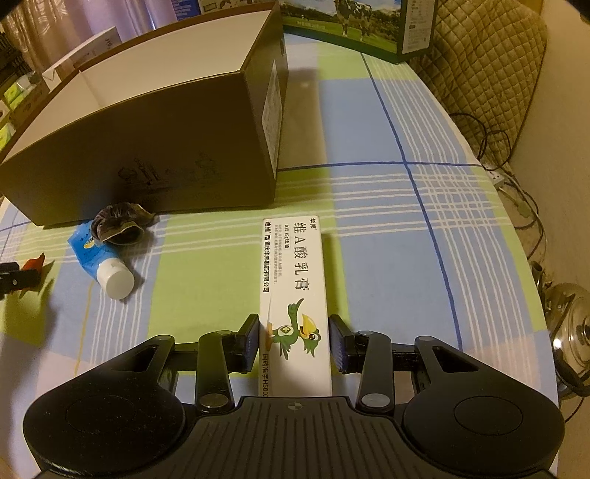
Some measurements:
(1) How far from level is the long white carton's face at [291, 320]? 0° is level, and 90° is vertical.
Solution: 5°
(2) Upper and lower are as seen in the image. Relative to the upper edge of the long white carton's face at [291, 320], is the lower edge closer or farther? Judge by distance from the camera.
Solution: closer
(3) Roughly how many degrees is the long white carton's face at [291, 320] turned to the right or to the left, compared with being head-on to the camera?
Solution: left by 4°
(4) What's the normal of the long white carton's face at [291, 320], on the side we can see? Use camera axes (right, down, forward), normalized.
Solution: [-0.06, -0.58, -0.81]
